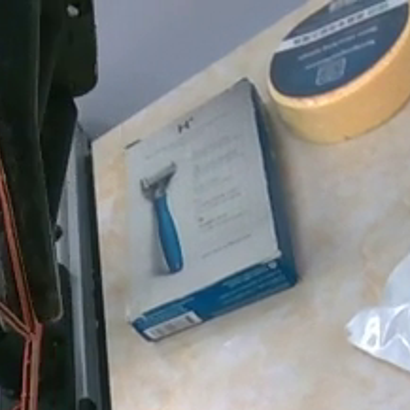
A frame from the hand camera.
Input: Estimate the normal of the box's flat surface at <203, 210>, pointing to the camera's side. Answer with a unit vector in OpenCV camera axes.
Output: (-0.47, -0.63, -0.61)
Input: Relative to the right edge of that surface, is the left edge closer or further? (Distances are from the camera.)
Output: Further.
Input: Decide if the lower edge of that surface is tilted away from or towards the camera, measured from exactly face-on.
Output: Towards.
